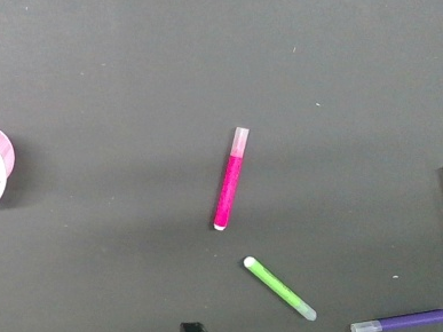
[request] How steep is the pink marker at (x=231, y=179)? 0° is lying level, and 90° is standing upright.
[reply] 1°
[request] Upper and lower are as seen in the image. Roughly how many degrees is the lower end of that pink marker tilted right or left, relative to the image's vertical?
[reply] Left by 13°
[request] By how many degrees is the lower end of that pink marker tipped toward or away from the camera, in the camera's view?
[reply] Away from the camera by 9°
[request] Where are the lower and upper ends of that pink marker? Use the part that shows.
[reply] (x=219, y=230) and (x=243, y=128)
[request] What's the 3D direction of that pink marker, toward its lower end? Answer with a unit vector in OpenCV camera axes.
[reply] x=-0.20, y=0.97, z=0.14
